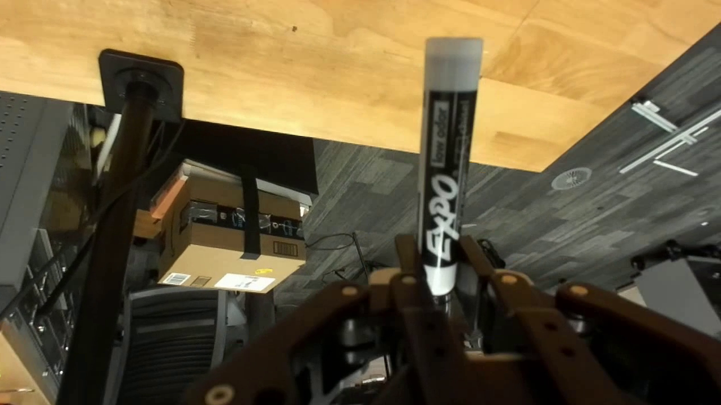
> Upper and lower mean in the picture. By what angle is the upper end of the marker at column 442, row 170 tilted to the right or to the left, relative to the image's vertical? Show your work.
Ends: upper column 451, row 37; lower column 434, row 295
Result: 4 deg right
